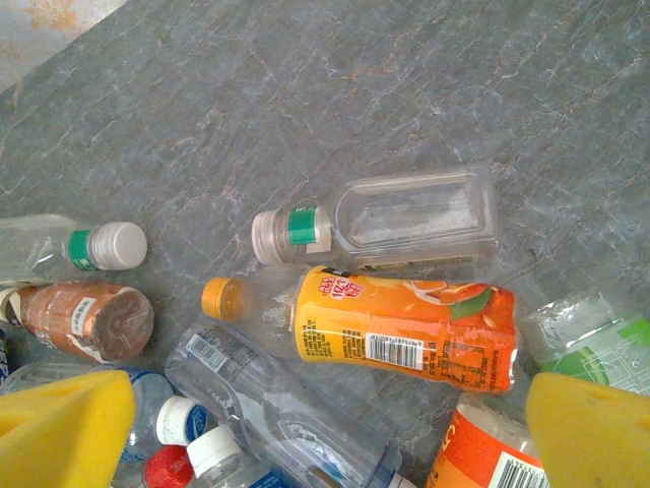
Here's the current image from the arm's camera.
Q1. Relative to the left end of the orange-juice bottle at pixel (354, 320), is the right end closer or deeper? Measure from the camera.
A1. closer

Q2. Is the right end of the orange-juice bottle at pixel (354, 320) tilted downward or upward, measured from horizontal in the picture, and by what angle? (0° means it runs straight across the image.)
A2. down by 10°

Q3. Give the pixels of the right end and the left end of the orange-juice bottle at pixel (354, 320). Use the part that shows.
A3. (516, 348) and (203, 294)

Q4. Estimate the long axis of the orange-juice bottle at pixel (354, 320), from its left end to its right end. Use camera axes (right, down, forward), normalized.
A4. [0.92, 0.10, -0.37]

